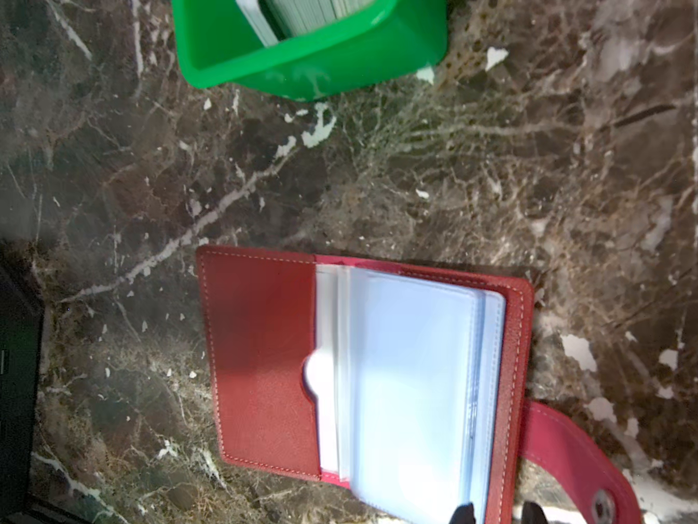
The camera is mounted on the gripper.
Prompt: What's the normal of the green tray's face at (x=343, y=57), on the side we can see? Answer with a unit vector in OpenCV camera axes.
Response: (0.21, 0.97, 0.11)

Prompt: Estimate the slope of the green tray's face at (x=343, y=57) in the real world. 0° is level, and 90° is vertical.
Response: 77 degrees

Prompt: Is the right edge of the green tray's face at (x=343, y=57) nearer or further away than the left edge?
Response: further away

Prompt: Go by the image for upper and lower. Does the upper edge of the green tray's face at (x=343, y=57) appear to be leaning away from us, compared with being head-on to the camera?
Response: no

